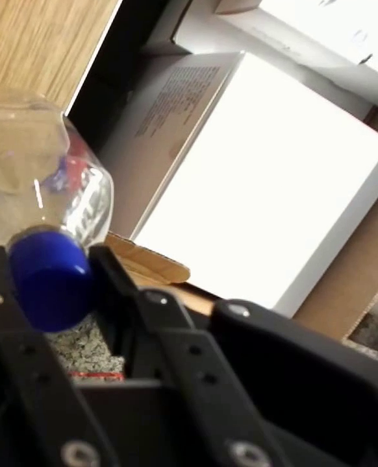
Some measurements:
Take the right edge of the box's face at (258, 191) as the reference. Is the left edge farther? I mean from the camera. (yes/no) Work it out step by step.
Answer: Normal (right, down, forward): (0.53, 0.31, -0.79)
Result: No.
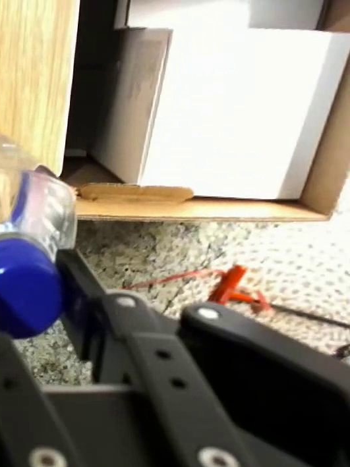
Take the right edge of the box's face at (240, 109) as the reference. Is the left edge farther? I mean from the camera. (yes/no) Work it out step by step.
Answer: Normal (right, down, forward): (0.40, 0.36, -0.84)
Result: No.
